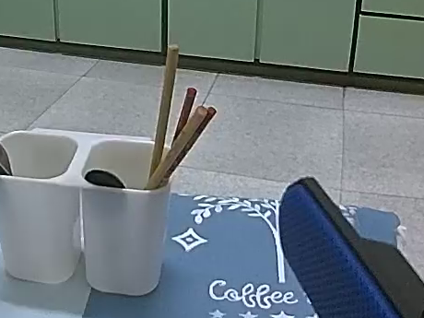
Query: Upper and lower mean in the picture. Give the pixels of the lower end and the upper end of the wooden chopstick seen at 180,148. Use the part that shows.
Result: 150,190 and 210,105
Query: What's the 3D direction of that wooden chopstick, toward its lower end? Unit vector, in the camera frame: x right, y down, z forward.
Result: x=-0.41, y=0.51, z=0.75
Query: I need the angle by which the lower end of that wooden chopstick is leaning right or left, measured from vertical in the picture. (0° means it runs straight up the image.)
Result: Left by 36°
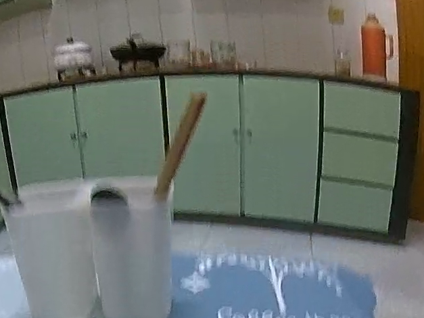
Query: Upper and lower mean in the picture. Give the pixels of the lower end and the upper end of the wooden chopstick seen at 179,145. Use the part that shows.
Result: 157,199 and 201,92
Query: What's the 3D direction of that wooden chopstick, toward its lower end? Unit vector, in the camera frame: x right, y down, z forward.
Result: x=-0.39, y=0.81, z=0.45
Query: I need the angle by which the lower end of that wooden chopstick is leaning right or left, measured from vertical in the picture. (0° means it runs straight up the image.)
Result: Left by 23°
